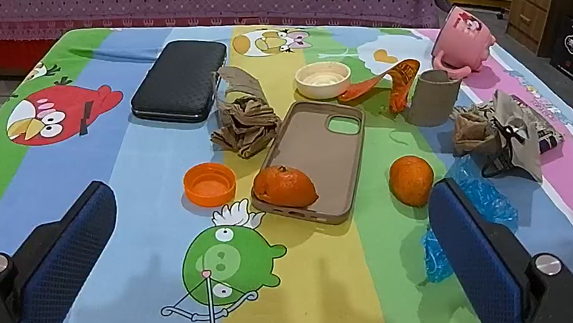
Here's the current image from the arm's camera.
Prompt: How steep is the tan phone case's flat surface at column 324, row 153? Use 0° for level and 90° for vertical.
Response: 2 deg

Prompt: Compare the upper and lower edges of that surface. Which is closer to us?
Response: lower

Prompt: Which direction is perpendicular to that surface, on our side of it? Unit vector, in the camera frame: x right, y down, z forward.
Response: [0.05, -0.77, -0.64]

